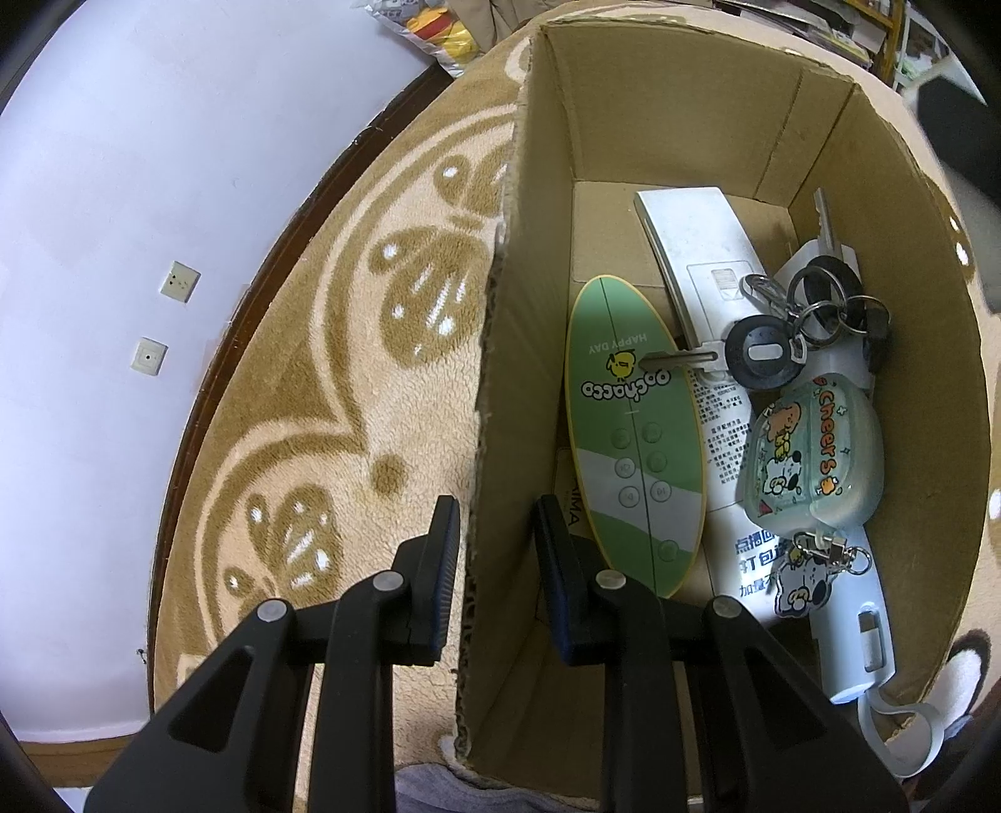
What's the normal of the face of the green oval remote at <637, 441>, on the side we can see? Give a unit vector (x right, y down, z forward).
(-0.37, -0.27, -0.89)
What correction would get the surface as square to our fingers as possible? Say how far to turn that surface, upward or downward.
Turn it 32 deg downward.
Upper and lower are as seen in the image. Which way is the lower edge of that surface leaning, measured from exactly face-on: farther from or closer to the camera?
Closer to the camera.
